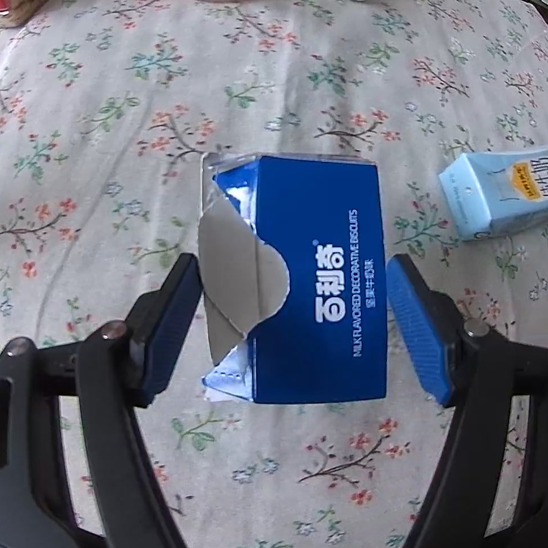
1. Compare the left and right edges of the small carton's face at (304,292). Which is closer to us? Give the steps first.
Normal (right, down, forward): (0.08, -0.16, -0.98)
Result: left
